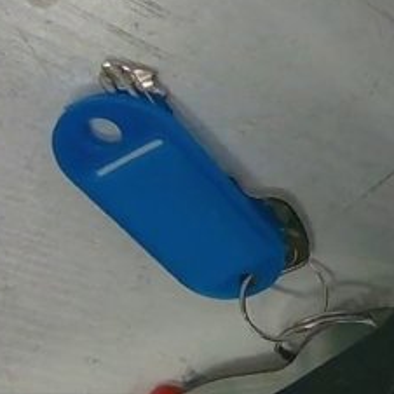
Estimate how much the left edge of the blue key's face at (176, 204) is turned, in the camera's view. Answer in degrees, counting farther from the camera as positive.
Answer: 11
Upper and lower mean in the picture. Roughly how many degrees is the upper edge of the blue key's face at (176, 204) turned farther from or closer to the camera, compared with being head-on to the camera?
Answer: 32° closer to the camera
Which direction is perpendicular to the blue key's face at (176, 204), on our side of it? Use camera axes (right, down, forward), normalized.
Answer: [-0.15, 0.52, -0.84]
